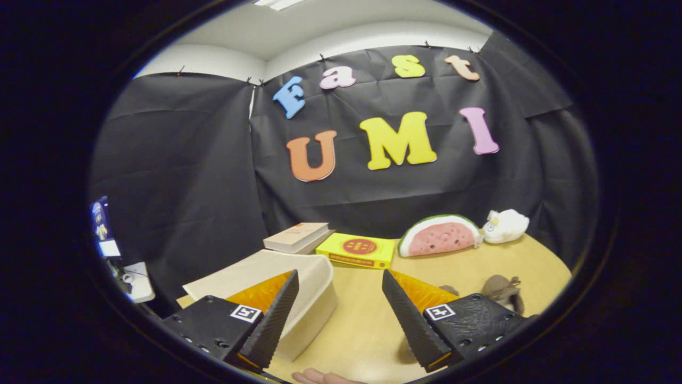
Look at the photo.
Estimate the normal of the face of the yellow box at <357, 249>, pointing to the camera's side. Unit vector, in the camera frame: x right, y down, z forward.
(-0.02, -0.98, -0.20)
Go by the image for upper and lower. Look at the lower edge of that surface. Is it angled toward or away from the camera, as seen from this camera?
Toward the camera.
